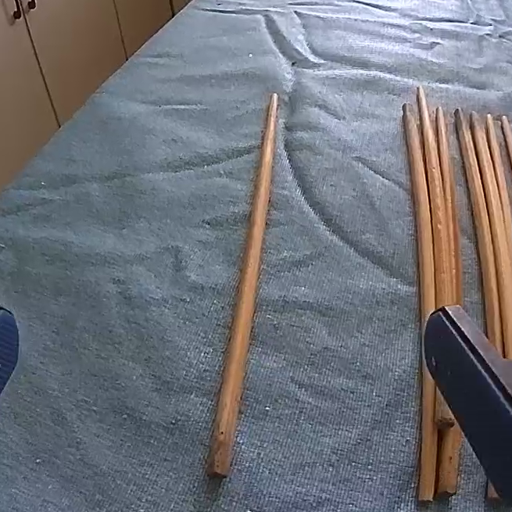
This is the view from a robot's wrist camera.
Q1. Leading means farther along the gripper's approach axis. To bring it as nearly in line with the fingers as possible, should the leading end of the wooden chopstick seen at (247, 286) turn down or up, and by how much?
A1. turn it down by 26 degrees

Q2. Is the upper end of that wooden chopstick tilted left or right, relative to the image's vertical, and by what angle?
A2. right by 9 degrees

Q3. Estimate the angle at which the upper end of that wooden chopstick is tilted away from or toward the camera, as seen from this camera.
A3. away by 42 degrees

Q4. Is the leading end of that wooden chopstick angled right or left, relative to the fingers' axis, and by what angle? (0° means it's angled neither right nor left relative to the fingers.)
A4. right by 10 degrees

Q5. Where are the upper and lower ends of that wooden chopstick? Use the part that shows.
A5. (274, 93) and (215, 476)

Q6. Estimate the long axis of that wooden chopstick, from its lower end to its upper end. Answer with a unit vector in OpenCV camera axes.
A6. [0.11, -0.77, 0.62]

